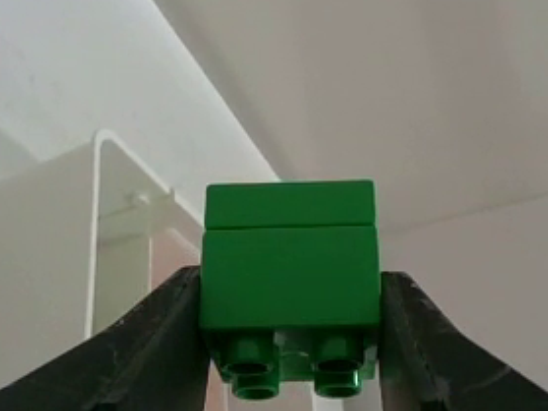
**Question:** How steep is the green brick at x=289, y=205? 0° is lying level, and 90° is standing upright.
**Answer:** 73 degrees

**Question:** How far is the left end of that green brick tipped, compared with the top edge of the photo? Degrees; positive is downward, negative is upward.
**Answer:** 2

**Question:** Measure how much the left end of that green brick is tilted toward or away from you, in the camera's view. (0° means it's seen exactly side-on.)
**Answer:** 3 degrees away

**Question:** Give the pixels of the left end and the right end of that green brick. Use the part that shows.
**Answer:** x=204, y=207 and x=373, y=203

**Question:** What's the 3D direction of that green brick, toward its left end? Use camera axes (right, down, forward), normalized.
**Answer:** x=-1.00, y=0.03, z=0.08

